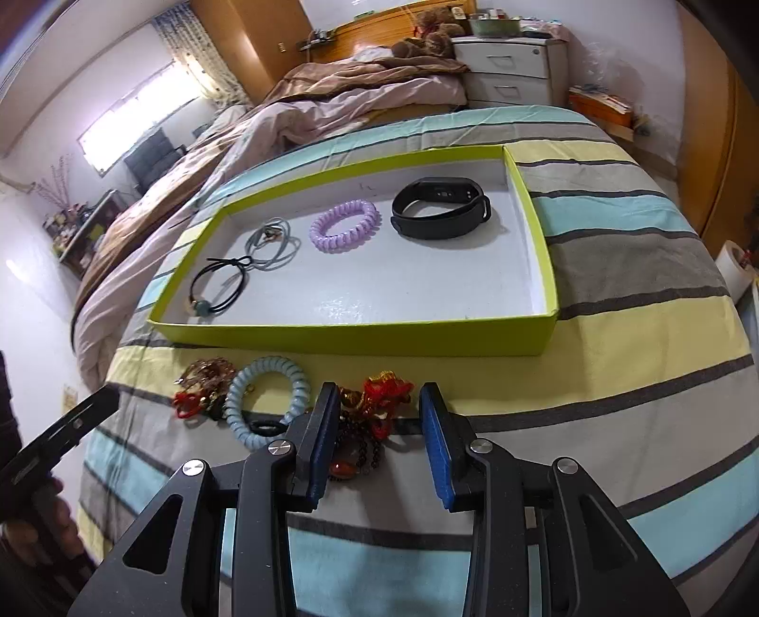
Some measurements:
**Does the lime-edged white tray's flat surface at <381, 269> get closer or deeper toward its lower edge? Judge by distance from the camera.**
Closer.

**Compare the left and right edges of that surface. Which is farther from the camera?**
The left edge.

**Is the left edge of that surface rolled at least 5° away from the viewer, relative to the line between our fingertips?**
Yes.

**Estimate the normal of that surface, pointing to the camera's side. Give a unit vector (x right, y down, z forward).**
x=-0.29, y=-0.56, z=-0.78

